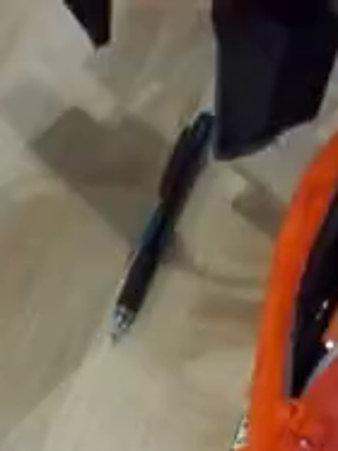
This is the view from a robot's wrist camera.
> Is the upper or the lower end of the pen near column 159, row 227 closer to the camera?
lower
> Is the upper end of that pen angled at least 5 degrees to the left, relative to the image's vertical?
no
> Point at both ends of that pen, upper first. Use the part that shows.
column 206, row 111 and column 113, row 339
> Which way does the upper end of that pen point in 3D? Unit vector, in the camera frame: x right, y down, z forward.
x=0.35, y=-0.82, z=0.45
